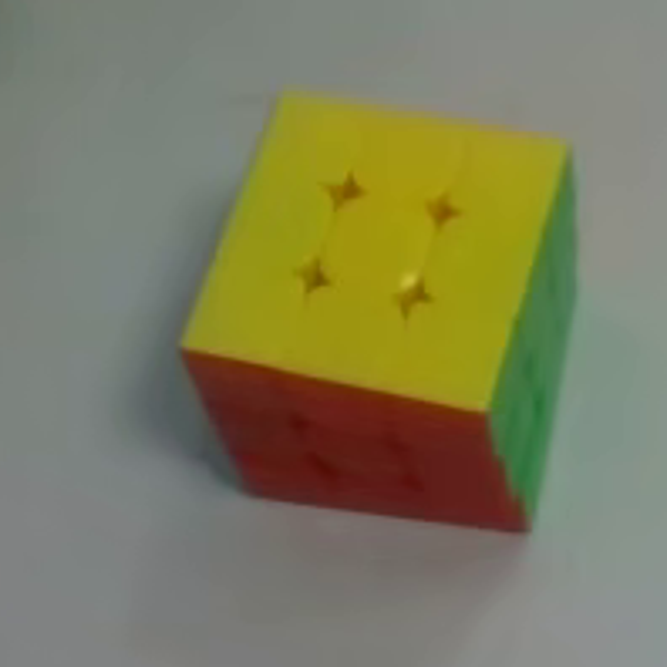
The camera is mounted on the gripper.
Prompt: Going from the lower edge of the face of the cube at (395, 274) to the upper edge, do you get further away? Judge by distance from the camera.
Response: yes

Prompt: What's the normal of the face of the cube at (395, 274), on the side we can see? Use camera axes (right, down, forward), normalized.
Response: (-0.12, -0.47, -0.87)

